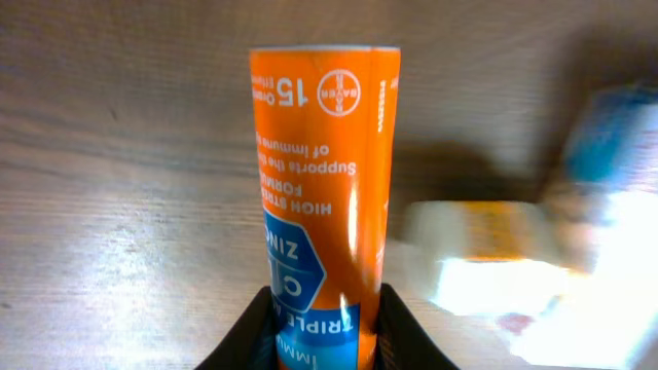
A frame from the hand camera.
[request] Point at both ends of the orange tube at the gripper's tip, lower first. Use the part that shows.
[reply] (325, 369) and (323, 46)
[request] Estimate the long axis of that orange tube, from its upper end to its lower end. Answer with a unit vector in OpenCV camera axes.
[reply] [0.00, 0.95, 0.32]
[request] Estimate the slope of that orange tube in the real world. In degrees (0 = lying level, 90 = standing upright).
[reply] 7 degrees
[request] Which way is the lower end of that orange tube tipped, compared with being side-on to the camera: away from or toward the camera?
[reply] away
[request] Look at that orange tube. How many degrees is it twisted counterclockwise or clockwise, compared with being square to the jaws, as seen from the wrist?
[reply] counterclockwise by 1 degree
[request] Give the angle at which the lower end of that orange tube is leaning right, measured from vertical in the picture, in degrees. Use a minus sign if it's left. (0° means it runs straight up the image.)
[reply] 0
